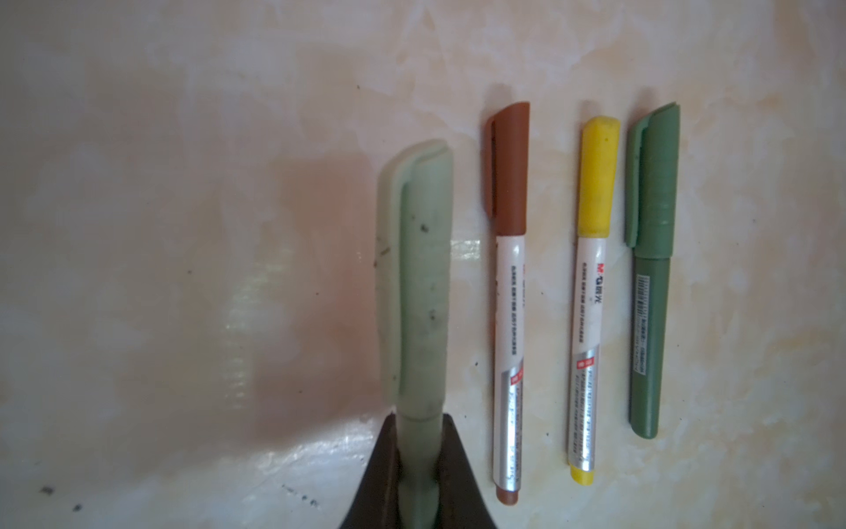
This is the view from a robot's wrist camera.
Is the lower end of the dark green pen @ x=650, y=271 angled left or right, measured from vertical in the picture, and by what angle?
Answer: 2 degrees left
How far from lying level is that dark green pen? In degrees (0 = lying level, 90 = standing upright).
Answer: 1 degree
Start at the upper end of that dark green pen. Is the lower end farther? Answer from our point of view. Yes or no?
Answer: Yes
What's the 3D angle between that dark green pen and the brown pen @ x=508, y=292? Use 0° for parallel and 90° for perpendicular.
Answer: 4 degrees
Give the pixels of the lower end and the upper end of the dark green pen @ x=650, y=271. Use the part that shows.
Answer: x=644, y=438 and x=655, y=107
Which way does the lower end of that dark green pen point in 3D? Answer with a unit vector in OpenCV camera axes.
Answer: (0.09, 0.98, 0.18)
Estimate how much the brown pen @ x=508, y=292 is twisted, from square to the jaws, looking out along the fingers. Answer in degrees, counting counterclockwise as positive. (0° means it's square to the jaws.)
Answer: 2
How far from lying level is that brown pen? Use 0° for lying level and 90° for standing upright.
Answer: 0 degrees
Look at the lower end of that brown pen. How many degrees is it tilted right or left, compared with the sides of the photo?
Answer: 0 degrees
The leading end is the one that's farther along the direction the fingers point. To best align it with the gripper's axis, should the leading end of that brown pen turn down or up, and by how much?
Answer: Turn it 70 degrees down
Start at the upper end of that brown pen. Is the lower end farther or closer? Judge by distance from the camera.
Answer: Farther
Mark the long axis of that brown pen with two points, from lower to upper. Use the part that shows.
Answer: x=509, y=505 and x=507, y=104
